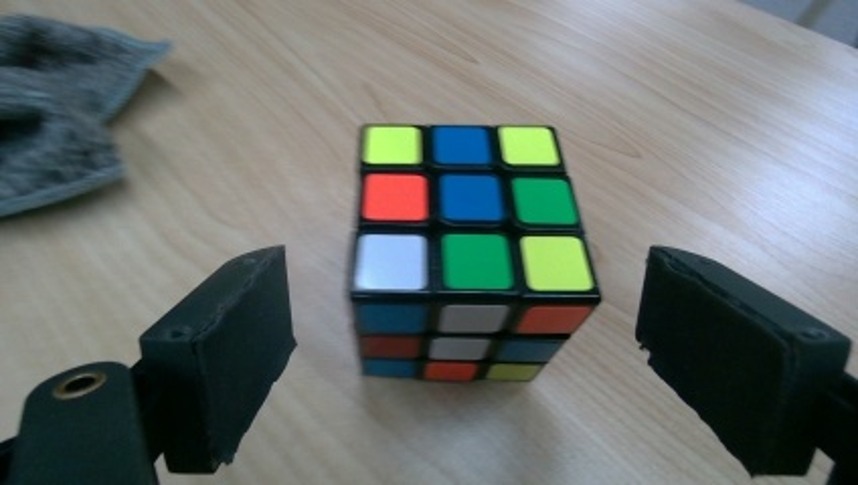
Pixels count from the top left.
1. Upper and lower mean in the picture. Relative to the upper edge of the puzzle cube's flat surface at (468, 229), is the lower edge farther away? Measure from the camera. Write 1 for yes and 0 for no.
0
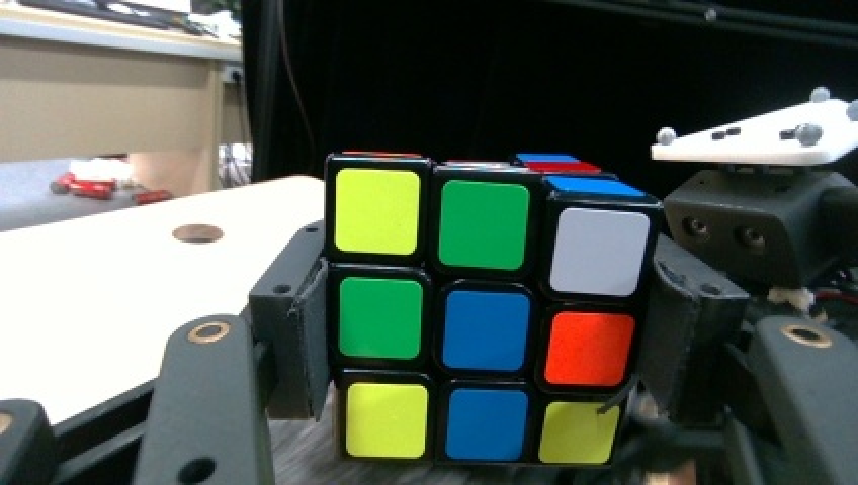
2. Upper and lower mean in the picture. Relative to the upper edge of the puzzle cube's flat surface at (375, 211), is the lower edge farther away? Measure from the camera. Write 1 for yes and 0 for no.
1
